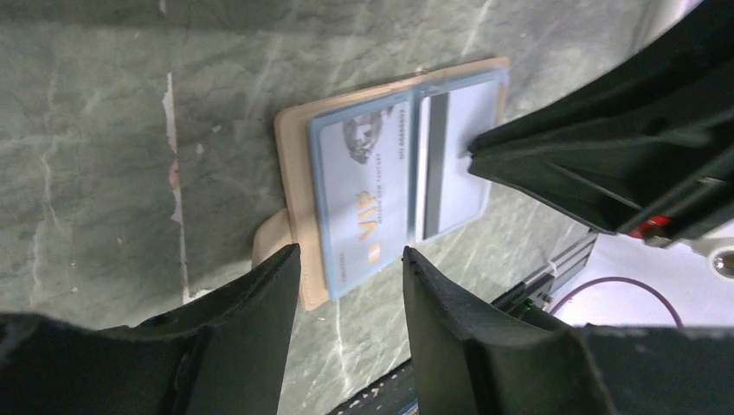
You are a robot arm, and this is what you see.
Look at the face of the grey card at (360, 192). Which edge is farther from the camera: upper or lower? Lower
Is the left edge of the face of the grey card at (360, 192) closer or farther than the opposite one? Closer
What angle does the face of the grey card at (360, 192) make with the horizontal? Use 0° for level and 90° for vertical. 4 degrees
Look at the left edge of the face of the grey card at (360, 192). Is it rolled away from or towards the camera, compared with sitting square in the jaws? Towards
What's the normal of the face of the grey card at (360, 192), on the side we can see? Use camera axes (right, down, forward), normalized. (0.62, 0.36, -0.69)
